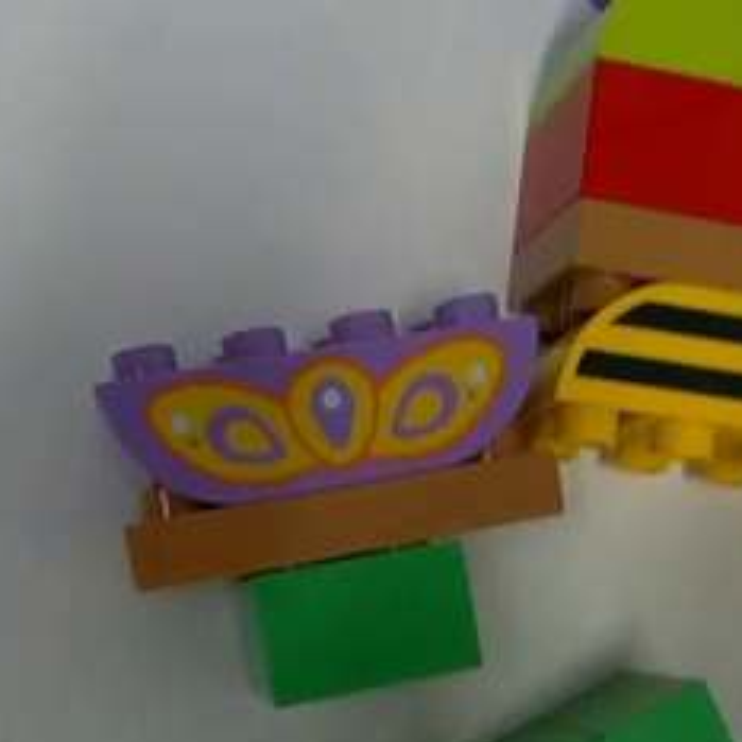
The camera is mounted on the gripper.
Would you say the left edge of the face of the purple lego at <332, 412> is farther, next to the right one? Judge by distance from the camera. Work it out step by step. Normal (right, down, forward): [0.20, -0.10, -0.97]
Result: No
